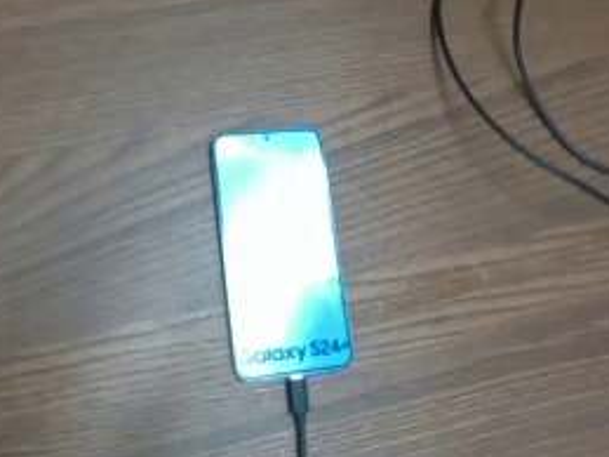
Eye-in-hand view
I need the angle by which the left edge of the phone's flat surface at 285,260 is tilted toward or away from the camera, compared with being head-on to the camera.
12° toward the camera.
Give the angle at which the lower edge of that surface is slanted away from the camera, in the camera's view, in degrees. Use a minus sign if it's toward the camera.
-8
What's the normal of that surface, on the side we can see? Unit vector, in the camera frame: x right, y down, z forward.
[0.23, -0.17, -0.96]
